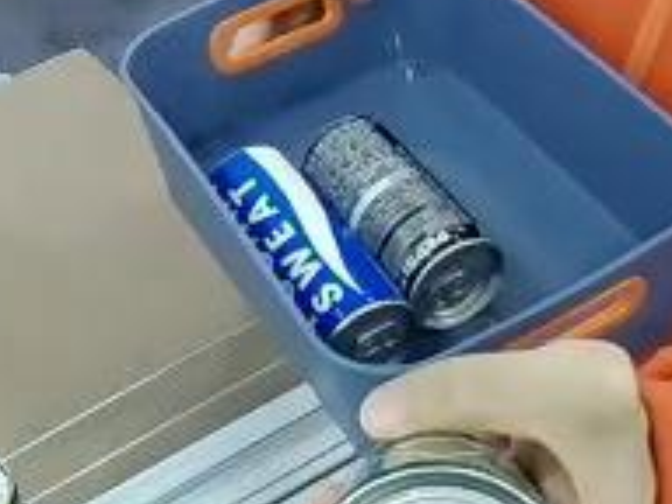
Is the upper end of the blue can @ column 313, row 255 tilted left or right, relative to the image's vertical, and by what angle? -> 38° left
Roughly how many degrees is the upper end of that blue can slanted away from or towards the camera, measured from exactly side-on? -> 41° away
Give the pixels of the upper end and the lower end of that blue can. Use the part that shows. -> column 232, row 153 and column 393, row 358
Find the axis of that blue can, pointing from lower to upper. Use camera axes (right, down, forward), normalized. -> (-0.48, -0.60, 0.64)
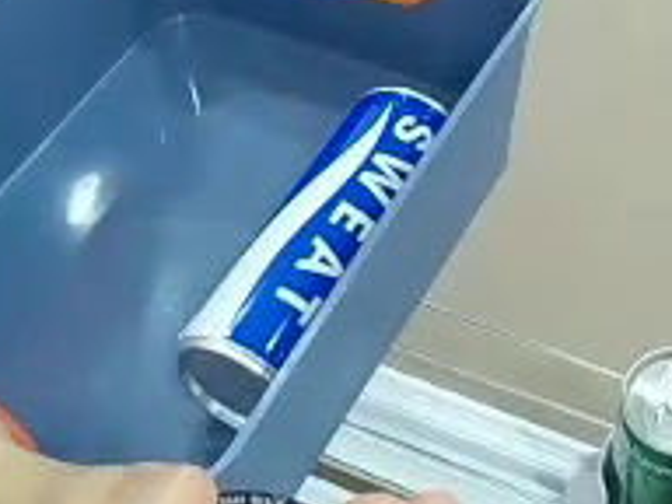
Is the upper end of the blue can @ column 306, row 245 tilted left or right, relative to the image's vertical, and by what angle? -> 35° right
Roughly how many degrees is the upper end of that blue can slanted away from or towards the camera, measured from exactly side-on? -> 32° away
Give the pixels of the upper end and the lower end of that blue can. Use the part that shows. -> column 417, row 88 and column 196, row 402
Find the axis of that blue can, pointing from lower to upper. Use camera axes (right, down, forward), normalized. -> (0.48, -0.70, 0.53)
